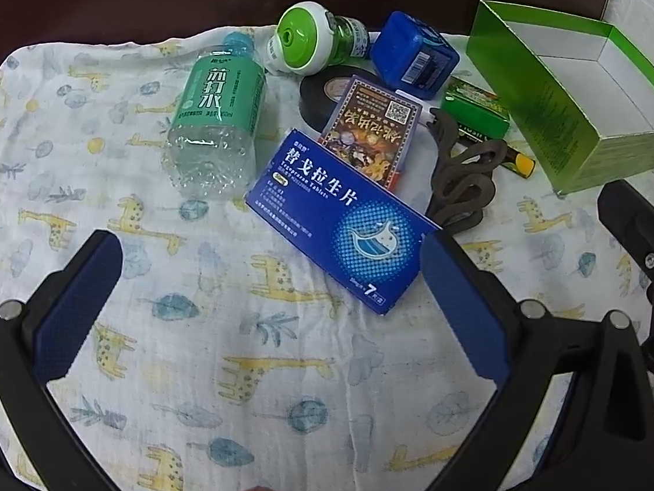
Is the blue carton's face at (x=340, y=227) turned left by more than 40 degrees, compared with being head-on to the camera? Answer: no
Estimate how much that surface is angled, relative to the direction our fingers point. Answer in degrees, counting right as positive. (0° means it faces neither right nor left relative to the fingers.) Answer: -31
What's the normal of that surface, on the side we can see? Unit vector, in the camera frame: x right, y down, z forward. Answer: x=-0.32, y=0.05, z=-0.94
